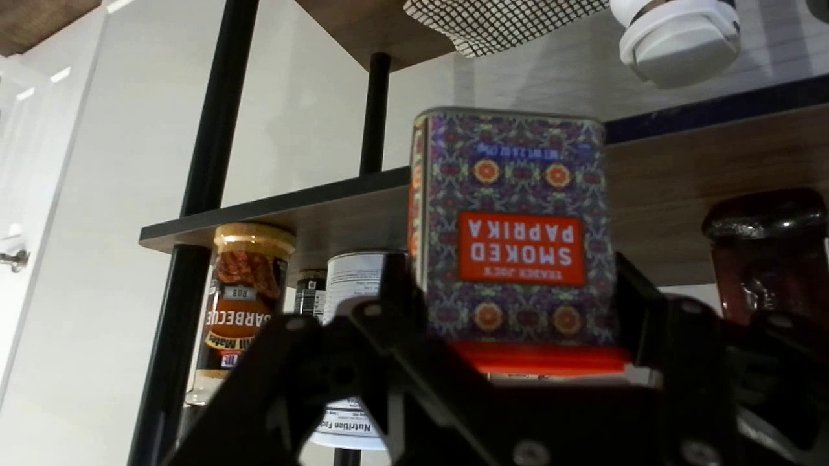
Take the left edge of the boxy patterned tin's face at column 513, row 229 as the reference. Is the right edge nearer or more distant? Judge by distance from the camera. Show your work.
Normal (right, down, forward): [0.09, -0.29, -0.95]
Result: More distant.
